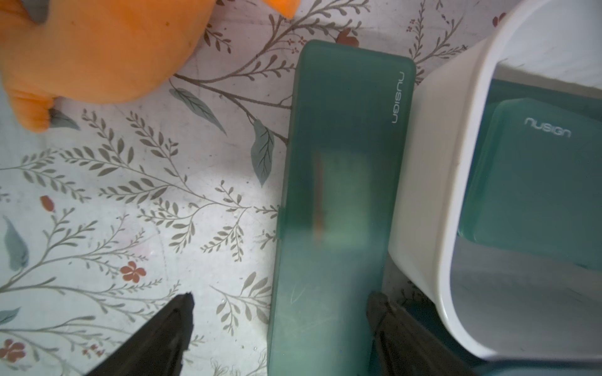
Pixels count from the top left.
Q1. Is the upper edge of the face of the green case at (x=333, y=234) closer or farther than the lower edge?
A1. Closer.

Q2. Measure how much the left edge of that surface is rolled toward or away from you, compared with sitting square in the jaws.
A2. Toward by 6 degrees.

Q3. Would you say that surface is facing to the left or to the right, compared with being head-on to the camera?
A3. Right.

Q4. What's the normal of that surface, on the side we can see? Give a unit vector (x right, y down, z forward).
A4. x=0.17, y=0.13, z=-0.98

